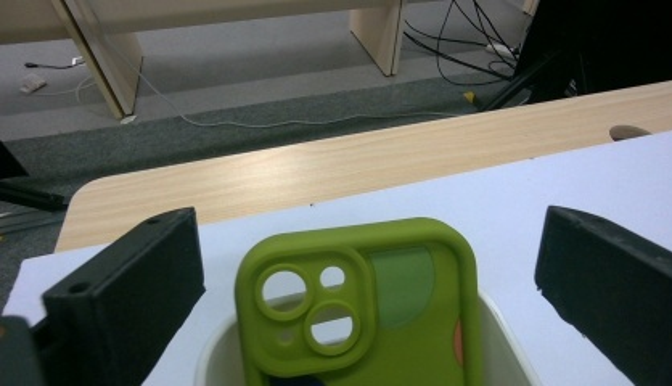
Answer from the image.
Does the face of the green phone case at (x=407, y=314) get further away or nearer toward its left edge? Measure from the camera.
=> nearer
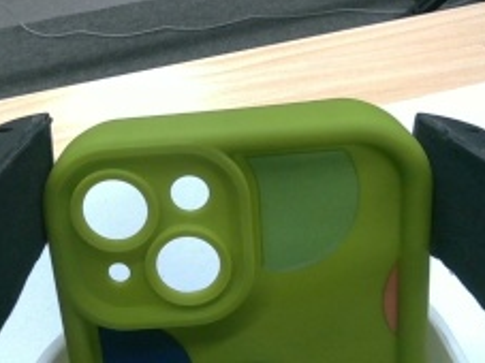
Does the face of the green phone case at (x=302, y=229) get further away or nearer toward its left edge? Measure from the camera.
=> nearer
